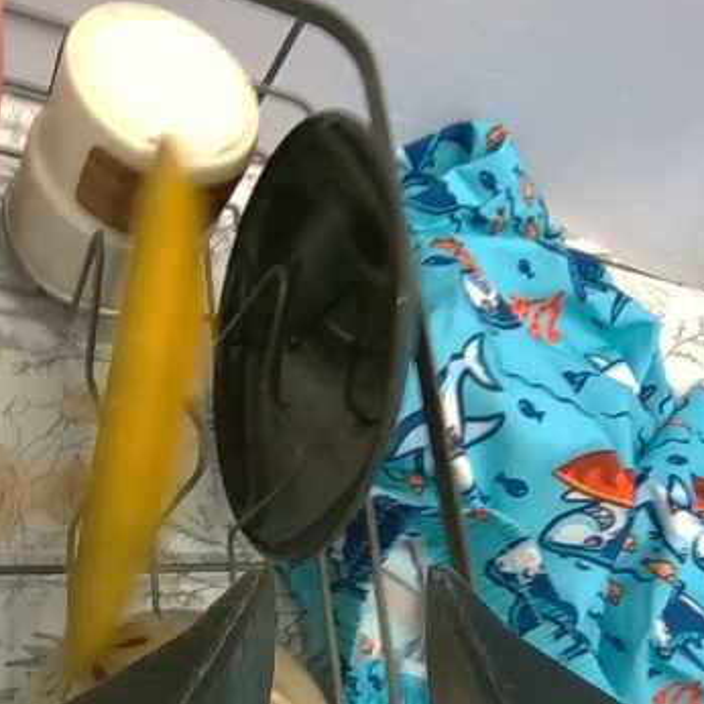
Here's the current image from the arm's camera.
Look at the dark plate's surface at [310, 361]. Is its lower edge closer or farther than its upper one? Closer
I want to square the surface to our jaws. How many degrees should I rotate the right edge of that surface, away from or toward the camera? Turn it 58° away from the camera
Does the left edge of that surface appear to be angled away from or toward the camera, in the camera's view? Away
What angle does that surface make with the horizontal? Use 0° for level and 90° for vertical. 87°
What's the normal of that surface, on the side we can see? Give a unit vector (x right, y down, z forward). (-0.85, -0.13, -0.50)
